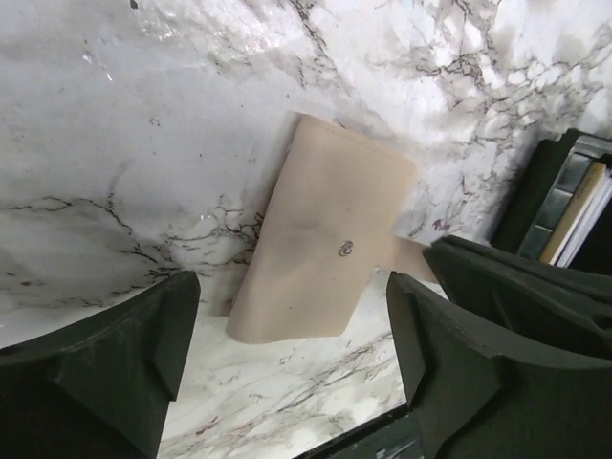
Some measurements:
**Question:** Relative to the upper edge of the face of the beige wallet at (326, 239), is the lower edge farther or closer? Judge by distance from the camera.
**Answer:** Farther

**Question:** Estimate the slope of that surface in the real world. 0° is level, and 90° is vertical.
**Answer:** 9 degrees

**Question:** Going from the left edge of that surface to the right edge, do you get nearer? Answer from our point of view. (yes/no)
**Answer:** No

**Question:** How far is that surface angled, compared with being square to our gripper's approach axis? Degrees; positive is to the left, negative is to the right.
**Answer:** -32

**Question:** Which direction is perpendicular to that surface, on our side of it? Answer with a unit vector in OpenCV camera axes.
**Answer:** x=0.49, y=0.38, z=-0.79

